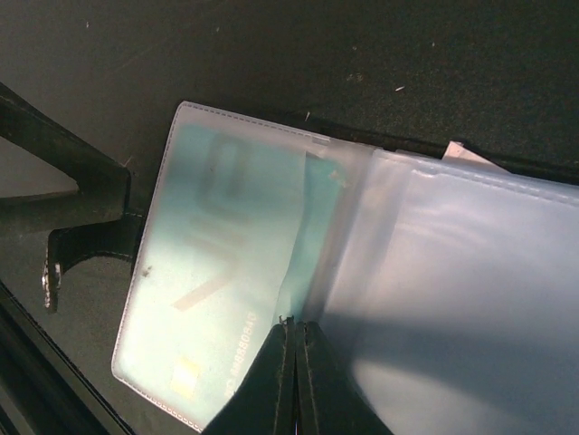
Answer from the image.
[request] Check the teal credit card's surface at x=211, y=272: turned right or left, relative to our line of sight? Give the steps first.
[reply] Normal (right, down, forward): x=-0.38, y=-0.01, z=-0.93
Result: Left
